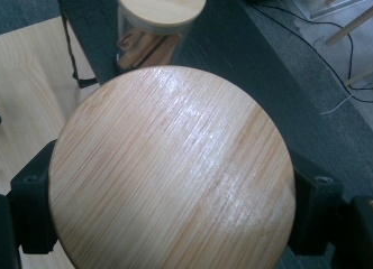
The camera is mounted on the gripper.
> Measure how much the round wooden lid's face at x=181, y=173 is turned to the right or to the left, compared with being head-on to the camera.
to the right by 12 degrees
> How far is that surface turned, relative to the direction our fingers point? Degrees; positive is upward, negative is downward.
33
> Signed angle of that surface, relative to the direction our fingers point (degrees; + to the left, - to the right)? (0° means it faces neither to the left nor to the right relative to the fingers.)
-4
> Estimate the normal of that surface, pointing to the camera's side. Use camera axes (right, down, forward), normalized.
x=0.23, y=-0.28, z=-0.93
